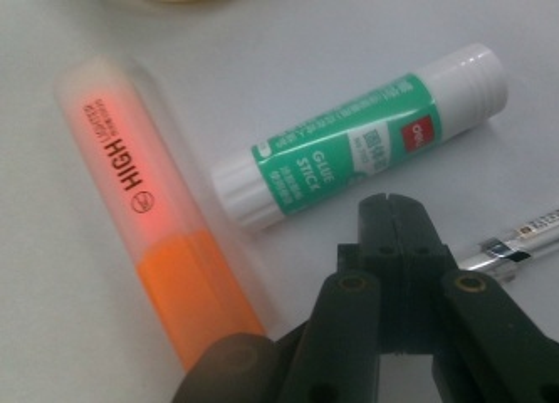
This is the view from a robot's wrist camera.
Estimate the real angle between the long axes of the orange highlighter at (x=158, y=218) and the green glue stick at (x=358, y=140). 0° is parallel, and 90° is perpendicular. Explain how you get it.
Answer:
Ends: upper (x=76, y=62); lower (x=229, y=354)
Axis, lower to upper (right, down, forward): x=-0.49, y=-0.80, z=0.34
Other ends: right (x=503, y=74); left (x=221, y=203)
Other axis, left to right: x=0.90, y=-0.43, z=-0.09
Result: 82°.
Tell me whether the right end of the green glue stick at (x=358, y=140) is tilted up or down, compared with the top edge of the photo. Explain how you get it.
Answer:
Ends: right (x=503, y=74); left (x=221, y=203)
Result: Up.
